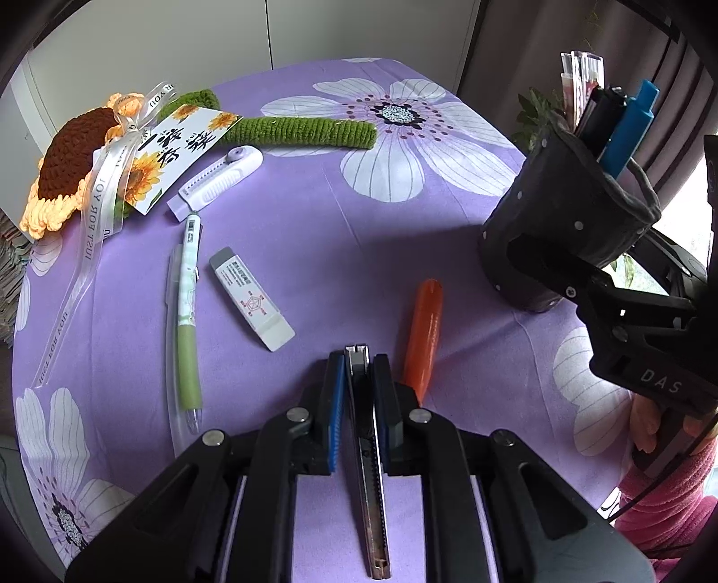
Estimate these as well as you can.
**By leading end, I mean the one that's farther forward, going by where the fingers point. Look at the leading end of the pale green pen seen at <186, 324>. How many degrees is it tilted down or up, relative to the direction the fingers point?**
Up by 52°.

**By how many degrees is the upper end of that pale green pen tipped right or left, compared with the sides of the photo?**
0°.

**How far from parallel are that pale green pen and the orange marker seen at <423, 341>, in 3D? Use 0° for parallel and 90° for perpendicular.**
24°.

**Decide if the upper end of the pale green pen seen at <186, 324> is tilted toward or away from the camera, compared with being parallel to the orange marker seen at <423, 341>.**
Away.

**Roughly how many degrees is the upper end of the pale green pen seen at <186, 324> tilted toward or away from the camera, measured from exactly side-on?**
Away by 22°.

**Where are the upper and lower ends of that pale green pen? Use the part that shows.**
<195, 214> and <195, 434>

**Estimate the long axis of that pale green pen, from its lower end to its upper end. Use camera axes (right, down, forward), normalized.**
x=-0.21, y=-0.90, z=0.38

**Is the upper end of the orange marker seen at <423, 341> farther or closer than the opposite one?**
Farther.

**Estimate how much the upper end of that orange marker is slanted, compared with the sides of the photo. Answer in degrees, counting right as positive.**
8

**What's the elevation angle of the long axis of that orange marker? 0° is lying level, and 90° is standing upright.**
2°.

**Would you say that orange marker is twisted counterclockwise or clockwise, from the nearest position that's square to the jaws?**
Clockwise.

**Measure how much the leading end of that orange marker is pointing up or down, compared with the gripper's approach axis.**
Up by 51°.

